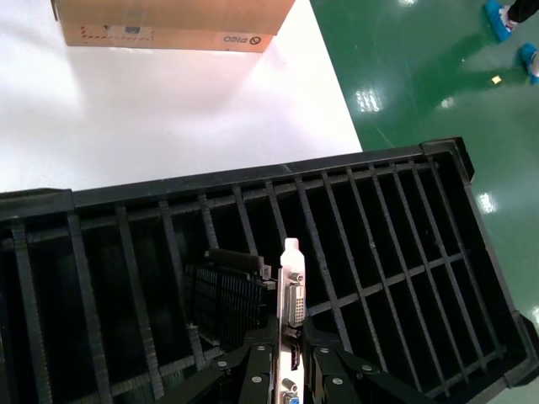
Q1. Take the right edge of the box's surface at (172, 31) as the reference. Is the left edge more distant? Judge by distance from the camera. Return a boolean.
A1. false

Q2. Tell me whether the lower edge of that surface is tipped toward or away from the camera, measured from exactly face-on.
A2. away

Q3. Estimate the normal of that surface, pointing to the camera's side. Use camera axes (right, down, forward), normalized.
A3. [0.24, 0.96, -0.15]

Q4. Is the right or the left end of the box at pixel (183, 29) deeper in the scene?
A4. right

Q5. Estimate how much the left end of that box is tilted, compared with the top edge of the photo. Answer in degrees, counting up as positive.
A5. 1

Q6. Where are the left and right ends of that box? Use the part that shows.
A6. (58, 27) and (292, 31)

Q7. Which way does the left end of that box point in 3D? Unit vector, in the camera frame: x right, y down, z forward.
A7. [-0.92, 0.17, -0.36]

